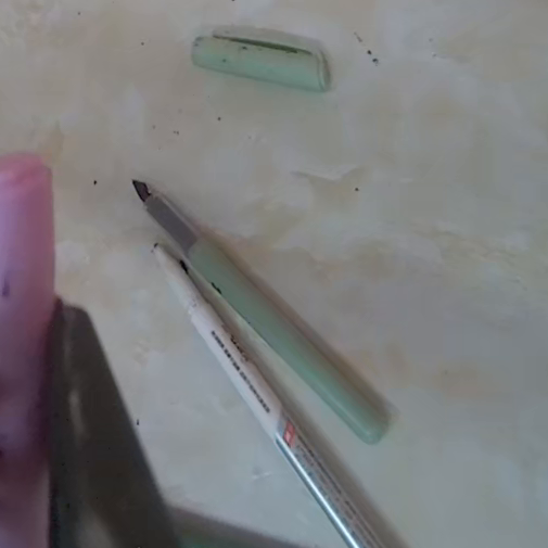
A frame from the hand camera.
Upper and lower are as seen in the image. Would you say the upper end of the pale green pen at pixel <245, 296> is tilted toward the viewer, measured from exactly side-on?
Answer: Nope
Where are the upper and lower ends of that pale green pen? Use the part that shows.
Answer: <133, 182> and <382, 435>
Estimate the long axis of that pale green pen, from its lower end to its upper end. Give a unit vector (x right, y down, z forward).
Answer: x=-0.72, y=-0.62, z=0.31
